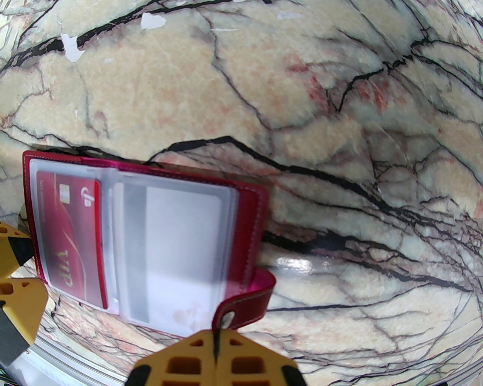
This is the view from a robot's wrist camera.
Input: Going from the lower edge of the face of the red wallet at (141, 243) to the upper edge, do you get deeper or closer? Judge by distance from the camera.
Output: closer
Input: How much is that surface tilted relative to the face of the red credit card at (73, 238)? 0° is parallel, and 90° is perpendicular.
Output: 1 deg
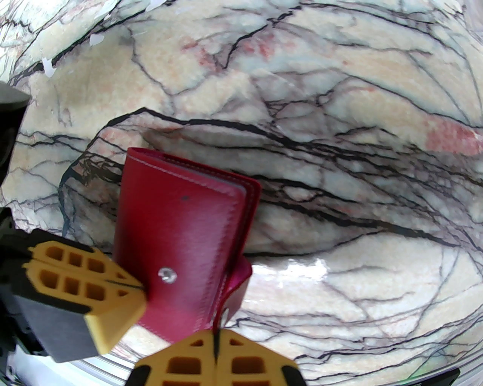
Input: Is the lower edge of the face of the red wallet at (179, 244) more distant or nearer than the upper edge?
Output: more distant
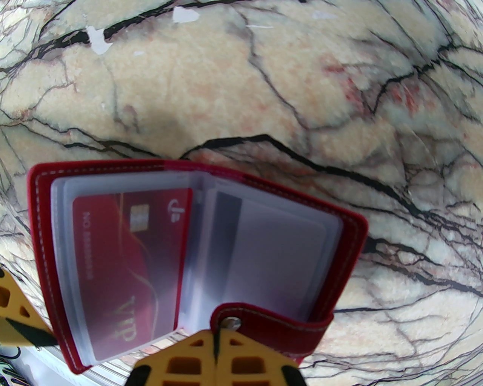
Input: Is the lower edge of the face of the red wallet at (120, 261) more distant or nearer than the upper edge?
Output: more distant
